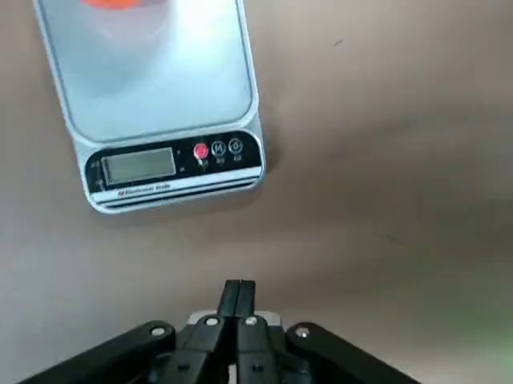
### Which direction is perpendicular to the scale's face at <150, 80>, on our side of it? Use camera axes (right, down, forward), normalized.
x=0.18, y=0.11, z=-0.98

